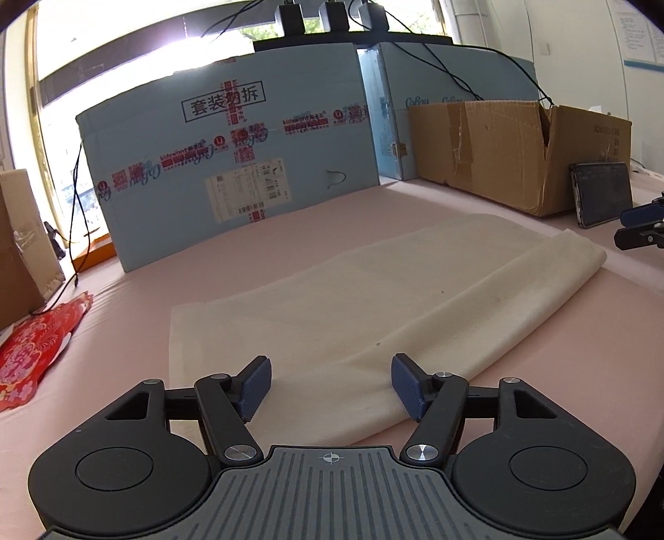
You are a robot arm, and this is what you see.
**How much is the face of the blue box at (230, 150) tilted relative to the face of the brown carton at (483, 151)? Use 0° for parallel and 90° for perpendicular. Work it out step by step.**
Normal (right, down, forward): (0.39, 0.33, -0.86)
Other normal: (-0.94, 0.31, -0.14)
Result: 82 degrees

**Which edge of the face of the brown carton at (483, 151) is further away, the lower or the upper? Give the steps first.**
Normal (right, down, forward): (-0.94, 0.31, -0.14)
Result: The lower edge

